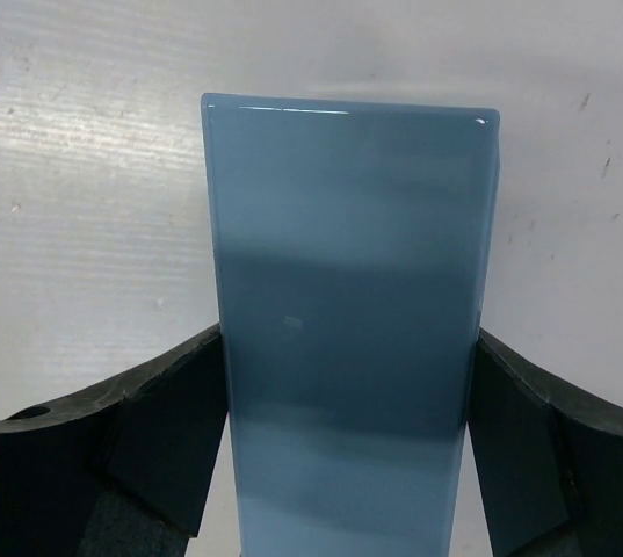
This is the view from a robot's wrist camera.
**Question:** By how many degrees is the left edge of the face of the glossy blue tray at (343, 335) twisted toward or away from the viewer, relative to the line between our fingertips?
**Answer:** away by 2 degrees

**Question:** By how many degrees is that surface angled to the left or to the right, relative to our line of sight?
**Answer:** left by 5 degrees

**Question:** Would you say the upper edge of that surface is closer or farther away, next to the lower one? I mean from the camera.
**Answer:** closer

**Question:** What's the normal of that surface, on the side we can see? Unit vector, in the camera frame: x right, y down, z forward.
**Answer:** x=-0.15, y=0.34, z=-0.93

